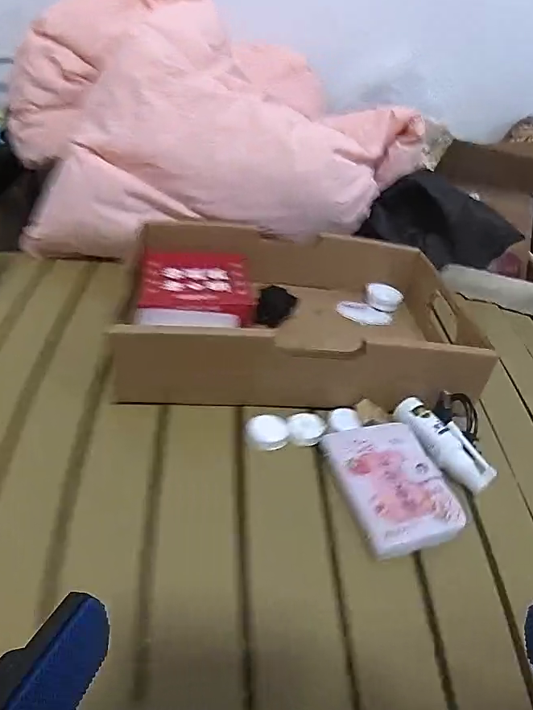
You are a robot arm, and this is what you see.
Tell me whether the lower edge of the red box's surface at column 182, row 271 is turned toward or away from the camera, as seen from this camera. toward
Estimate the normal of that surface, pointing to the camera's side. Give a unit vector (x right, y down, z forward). [0.15, -0.79, -0.60]
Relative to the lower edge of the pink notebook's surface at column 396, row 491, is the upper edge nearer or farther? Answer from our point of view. farther
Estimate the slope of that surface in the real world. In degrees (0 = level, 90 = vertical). 4°
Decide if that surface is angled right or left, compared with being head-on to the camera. right
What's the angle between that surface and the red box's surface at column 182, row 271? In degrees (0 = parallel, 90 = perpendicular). 4°
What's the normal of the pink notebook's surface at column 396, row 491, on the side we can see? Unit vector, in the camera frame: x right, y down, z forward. [0.07, -0.79, -0.61]
